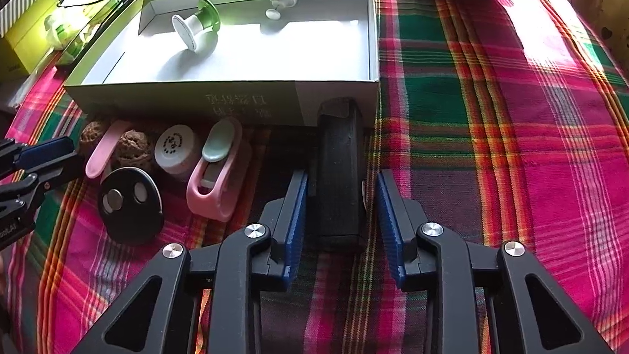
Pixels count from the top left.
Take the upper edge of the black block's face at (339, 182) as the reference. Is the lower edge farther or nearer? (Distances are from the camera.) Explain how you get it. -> Normal (right, down, forward): [-0.20, -0.35, -0.91]
Result: Nearer.
